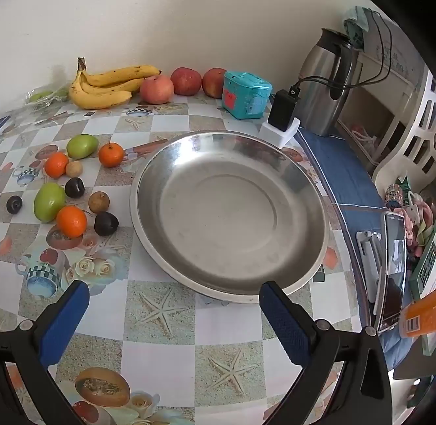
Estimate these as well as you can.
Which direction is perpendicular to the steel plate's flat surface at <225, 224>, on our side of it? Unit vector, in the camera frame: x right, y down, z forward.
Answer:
(0.18, -0.55, -0.81)
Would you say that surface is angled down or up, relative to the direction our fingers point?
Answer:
up
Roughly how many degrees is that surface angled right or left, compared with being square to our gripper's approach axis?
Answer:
1 degree left
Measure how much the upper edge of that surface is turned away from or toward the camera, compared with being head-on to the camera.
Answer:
31 degrees away from the camera
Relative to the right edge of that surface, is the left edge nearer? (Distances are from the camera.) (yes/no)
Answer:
yes
